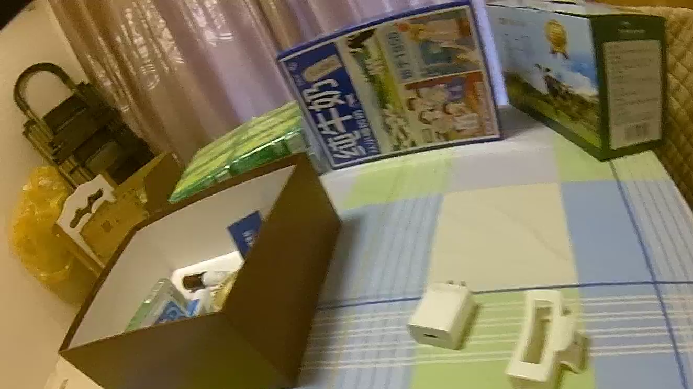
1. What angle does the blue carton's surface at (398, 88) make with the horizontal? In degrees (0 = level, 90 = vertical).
89 deg
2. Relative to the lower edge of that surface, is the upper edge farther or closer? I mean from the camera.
closer
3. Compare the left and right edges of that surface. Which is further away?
the left edge
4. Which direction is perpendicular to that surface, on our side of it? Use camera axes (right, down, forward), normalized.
[-0.23, 0.58, -0.78]
